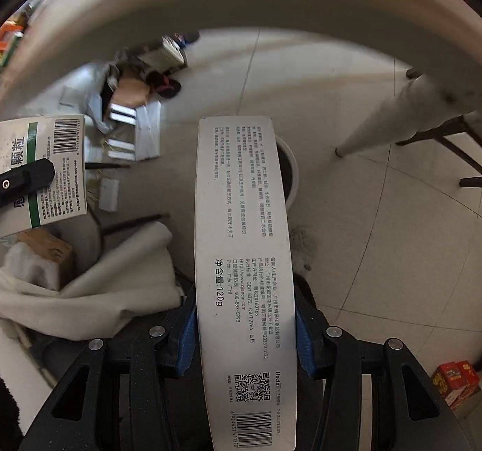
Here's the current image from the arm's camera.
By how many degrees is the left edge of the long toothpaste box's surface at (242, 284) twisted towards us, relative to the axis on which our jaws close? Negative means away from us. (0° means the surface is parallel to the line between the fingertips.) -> 4
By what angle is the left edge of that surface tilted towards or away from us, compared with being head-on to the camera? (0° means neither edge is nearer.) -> 4 degrees towards
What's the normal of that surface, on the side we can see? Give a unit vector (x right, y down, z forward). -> (0.06, -0.24, -0.97)
